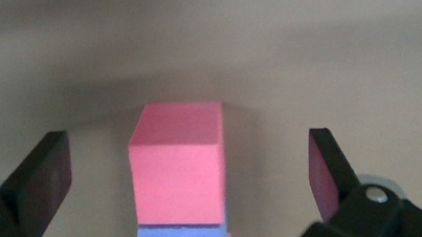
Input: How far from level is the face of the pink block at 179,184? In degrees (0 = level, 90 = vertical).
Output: 0°.
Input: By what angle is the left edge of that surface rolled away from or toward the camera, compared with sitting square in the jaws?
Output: 3° away.
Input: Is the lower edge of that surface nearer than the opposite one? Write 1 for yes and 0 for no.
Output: 0
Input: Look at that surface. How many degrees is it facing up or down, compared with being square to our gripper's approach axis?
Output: 4° down.
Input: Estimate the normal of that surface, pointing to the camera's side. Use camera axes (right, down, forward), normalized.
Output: [-0.06, 0.48, -0.87]
